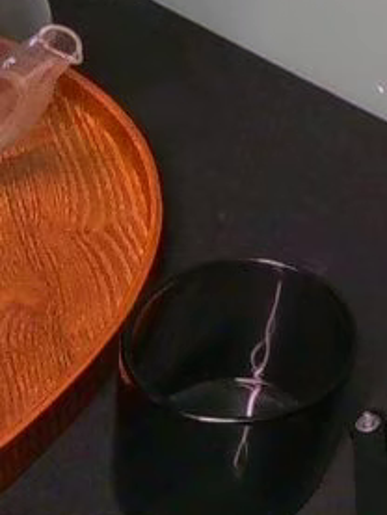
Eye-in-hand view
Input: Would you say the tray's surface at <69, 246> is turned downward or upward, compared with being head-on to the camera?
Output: upward
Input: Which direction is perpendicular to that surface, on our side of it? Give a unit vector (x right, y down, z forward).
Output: [0.04, -0.74, -0.67]
